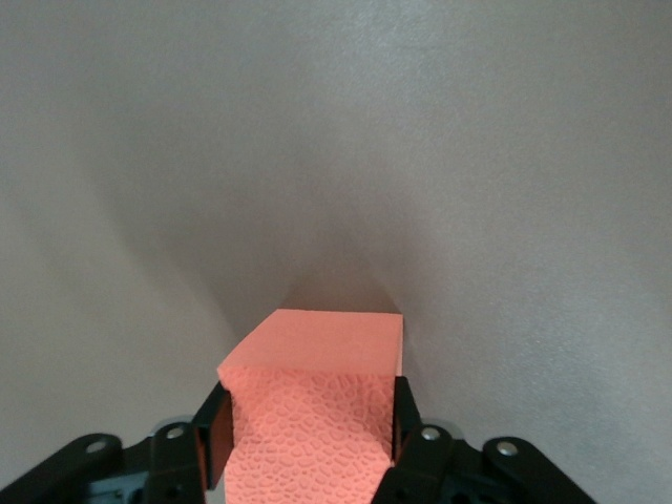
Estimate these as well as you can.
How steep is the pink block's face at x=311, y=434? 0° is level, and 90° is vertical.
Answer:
4°.
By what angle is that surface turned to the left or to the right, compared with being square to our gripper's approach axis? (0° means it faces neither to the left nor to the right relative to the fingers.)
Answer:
7° left.
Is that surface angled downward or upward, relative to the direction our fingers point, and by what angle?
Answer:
2° down.
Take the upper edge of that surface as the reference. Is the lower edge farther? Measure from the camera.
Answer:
Yep.
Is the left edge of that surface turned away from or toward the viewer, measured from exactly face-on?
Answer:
Away.
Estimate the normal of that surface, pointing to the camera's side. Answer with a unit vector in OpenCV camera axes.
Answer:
x=-0.14, y=0.11, z=-0.98
